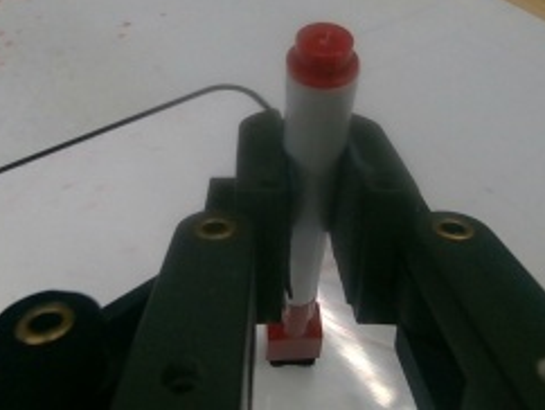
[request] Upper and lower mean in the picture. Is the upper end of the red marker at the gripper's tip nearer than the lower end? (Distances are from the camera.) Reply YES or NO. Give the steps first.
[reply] Ends: upper (328,23); lower (296,364)
Axis, lower to upper (right, down, forward): x=0.02, y=-0.72, z=-0.70
Result: YES
